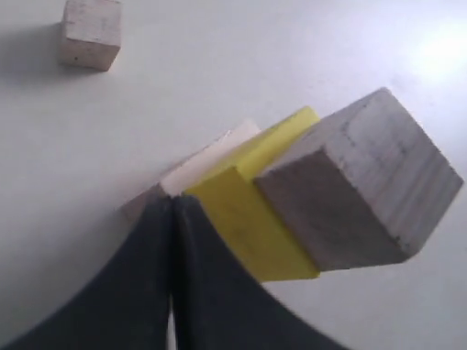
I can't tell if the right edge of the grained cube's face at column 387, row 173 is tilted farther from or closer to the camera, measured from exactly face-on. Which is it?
Farther

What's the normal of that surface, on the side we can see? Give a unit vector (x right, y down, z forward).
x=0.47, y=-0.23, z=-0.85

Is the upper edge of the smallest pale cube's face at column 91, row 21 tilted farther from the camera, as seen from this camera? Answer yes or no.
Yes

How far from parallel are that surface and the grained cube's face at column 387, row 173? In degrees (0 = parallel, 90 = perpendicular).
1 degree

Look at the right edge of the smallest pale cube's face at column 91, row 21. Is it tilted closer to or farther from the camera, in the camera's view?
Farther

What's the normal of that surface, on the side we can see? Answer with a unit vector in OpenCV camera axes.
x=0.47, y=-0.24, z=-0.85

